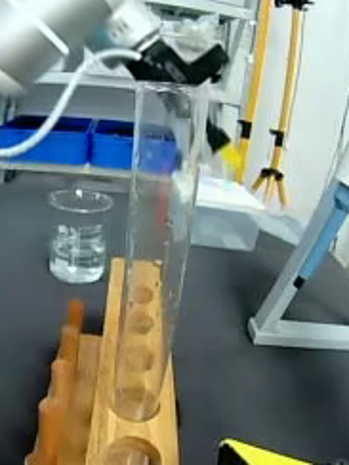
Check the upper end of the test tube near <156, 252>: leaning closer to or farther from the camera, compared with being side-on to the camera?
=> closer to the camera
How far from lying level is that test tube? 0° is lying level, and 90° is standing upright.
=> 86°
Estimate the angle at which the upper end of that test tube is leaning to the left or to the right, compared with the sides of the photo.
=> to the right by 7°
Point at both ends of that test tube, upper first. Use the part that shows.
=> <174, 84> and <130, 420>
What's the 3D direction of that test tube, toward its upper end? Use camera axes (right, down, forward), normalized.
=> (0.14, -0.94, -0.30)
